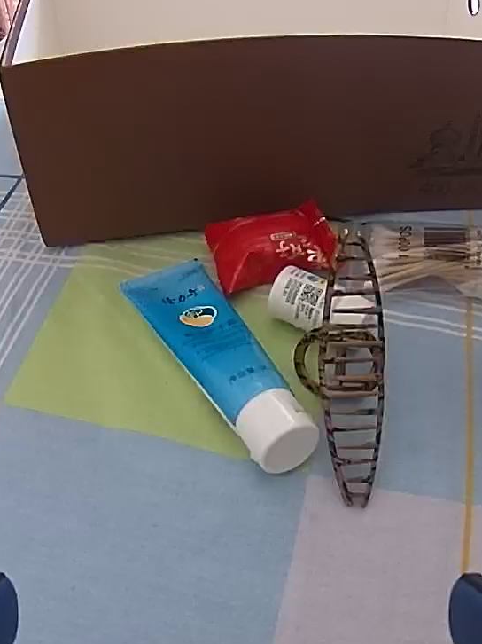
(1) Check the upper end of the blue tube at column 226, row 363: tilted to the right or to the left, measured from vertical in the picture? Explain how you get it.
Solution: Ends: upper column 152, row 259; lower column 299, row 467
Result: Left
